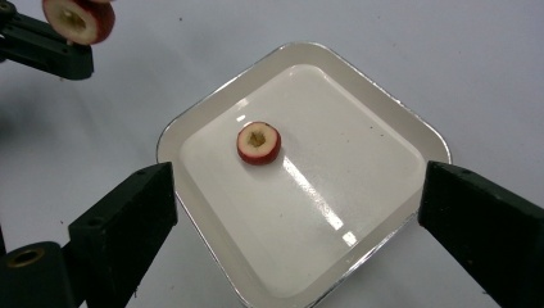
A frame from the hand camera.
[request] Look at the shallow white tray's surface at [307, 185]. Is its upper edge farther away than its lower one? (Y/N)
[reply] Y
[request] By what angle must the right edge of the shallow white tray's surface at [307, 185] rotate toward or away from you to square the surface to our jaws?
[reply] turn it 9 degrees away from me
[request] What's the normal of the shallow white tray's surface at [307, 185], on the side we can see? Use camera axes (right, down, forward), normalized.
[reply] [-0.15, -0.43, -0.89]
